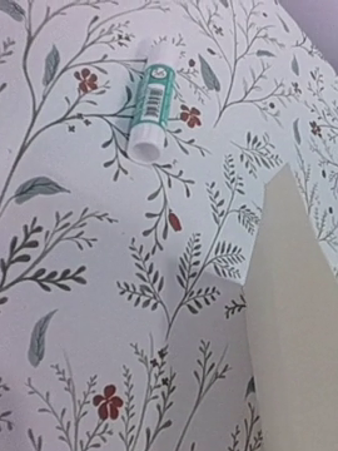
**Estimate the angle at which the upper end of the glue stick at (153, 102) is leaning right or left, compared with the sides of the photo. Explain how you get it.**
Ends: upper (167, 42); lower (143, 163)
Result: 11 degrees right

